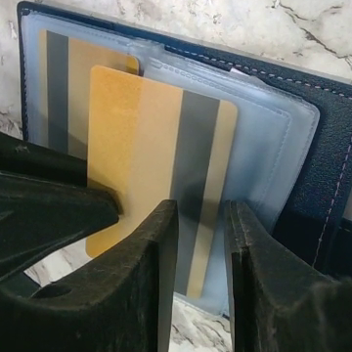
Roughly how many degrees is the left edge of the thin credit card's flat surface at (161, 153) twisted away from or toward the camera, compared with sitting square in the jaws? away by 22 degrees
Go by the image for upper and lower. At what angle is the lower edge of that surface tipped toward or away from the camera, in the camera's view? away by 22 degrees
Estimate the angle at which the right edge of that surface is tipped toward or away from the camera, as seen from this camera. toward by 31 degrees
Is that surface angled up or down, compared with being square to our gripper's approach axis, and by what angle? up by 30 degrees
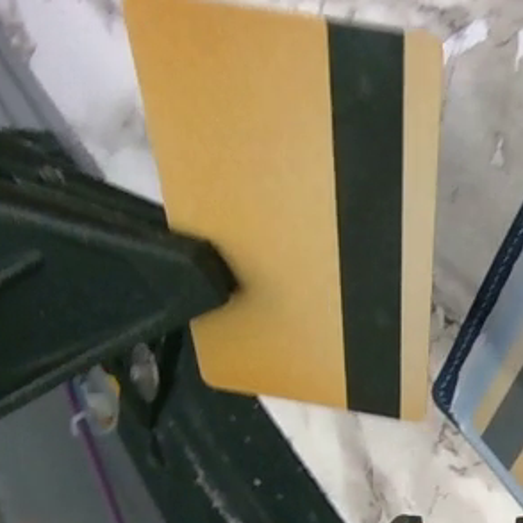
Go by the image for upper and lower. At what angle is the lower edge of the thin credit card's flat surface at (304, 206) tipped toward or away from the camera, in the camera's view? away by 29 degrees
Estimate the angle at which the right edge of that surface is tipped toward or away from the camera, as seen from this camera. toward by 23 degrees
